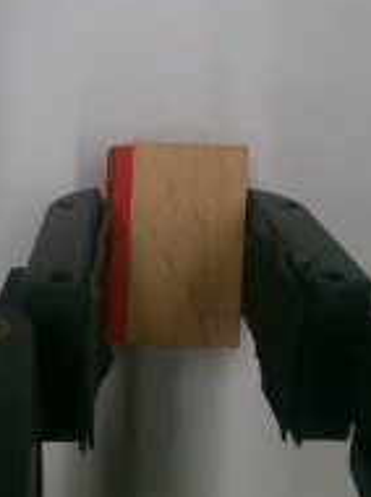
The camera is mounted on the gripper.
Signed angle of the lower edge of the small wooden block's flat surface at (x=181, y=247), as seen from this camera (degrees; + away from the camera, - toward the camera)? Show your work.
Normal (right, down, forward): x=0.08, y=0.10, z=-0.99
Result: 6
